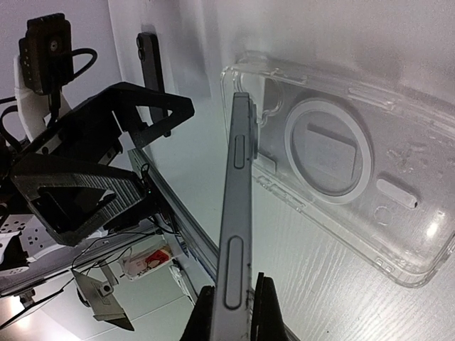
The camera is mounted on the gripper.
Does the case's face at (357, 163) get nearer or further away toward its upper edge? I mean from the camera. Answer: Nearer
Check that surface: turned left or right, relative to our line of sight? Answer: Left
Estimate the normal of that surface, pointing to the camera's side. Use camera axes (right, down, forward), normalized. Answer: (-0.83, 0.36, -0.42)
